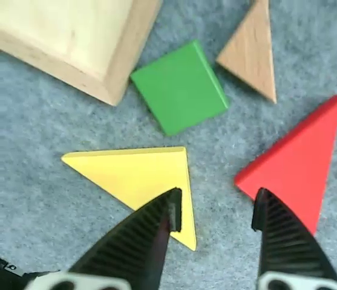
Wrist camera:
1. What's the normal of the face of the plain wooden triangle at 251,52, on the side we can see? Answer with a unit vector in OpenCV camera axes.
x=-0.17, y=0.44, z=-0.88
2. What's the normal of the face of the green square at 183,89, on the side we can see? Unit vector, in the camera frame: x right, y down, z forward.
x=-0.17, y=0.44, z=-0.88
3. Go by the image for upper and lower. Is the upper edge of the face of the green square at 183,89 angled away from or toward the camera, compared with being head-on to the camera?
Toward.
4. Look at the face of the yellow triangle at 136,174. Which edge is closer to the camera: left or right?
Right.
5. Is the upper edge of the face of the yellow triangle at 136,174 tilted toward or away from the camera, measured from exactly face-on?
Toward.
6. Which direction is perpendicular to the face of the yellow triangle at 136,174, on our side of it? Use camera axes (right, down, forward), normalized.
x=-0.16, y=0.46, z=-0.87
